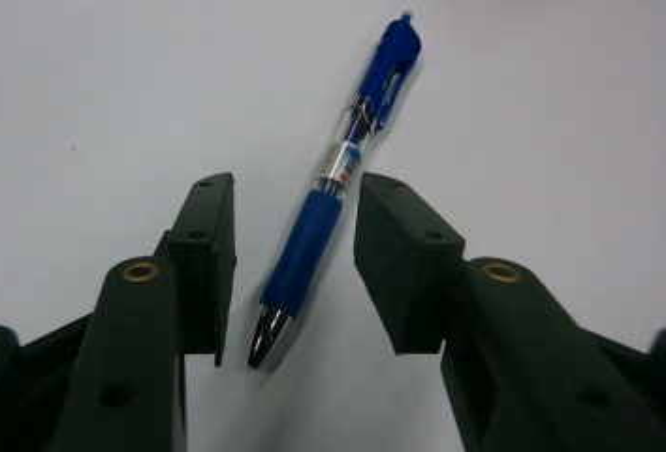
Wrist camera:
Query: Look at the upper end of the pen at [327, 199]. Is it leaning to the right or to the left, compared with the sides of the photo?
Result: Right
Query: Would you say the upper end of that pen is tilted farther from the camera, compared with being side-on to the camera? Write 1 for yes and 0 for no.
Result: 1
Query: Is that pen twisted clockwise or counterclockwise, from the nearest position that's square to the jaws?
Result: CW
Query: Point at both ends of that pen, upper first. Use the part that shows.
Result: [412, 14] and [249, 365]
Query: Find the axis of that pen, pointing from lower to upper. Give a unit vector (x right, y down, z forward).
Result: (0.36, -0.82, 0.44)
